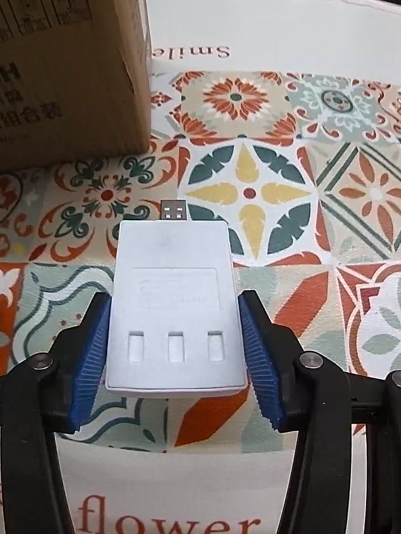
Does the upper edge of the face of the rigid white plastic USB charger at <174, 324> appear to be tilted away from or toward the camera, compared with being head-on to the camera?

Away.

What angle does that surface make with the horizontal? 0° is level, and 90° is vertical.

7°.

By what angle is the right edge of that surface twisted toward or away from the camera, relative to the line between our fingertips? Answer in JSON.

{"direction": "toward", "degrees": 1}

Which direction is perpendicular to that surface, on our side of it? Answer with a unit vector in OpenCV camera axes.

x=0.06, y=-0.47, z=-0.88

